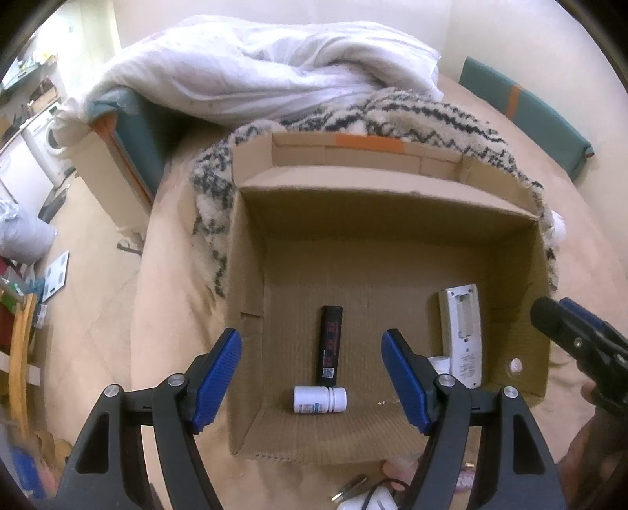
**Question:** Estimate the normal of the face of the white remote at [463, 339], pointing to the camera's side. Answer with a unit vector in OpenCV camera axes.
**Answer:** (0.05, -0.28, -0.96)

